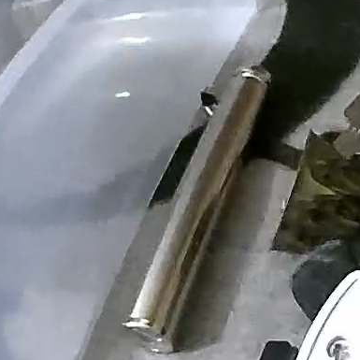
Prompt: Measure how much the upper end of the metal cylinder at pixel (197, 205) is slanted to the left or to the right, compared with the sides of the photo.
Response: 21 degrees right

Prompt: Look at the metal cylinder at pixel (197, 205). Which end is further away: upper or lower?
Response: upper

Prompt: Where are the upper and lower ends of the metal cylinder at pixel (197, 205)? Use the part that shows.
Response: (256, 66) and (147, 348)

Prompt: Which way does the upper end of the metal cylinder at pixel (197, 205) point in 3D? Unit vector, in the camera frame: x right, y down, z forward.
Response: x=0.34, y=-0.77, z=0.54

